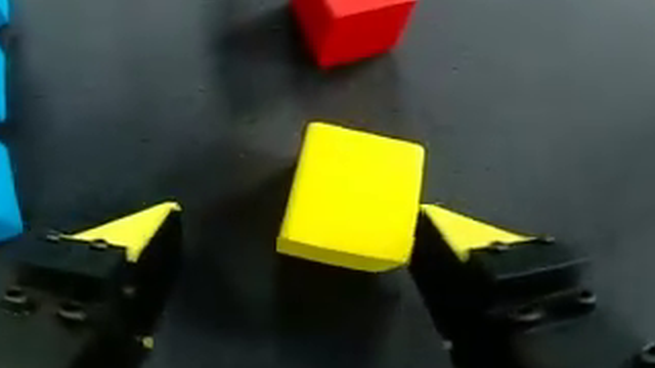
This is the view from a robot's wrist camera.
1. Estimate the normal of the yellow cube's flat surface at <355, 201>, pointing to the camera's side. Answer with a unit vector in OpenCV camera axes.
x=0.17, y=-0.24, z=-0.96
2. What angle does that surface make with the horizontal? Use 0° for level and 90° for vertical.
1 degree
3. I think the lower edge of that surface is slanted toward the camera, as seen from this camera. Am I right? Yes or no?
yes
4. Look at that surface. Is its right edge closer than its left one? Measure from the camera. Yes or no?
no
